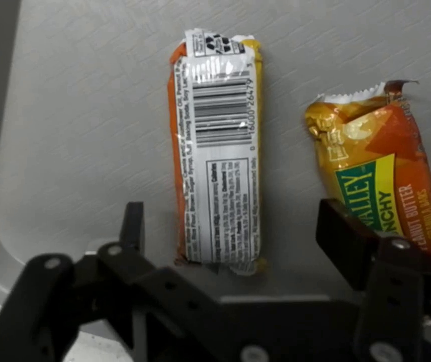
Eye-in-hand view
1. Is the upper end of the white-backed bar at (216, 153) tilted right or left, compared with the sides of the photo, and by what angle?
Left by 2°.
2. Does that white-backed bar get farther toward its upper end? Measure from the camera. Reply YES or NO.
NO
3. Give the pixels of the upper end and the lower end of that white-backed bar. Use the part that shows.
(212, 27) and (220, 275)
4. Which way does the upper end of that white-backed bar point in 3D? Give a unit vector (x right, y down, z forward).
(-0.03, -0.98, -0.21)
